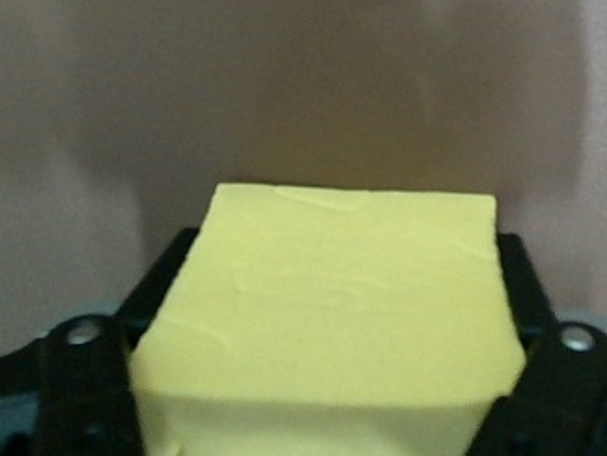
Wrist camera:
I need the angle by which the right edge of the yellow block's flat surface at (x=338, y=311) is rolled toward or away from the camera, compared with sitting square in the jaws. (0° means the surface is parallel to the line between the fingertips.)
3 degrees away
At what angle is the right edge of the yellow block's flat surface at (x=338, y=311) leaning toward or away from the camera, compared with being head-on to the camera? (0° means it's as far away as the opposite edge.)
0 degrees
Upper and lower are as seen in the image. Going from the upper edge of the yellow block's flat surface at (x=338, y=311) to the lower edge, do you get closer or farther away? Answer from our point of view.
Closer
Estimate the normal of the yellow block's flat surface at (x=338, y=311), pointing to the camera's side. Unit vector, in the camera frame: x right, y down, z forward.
(-0.02, -0.82, -0.57)
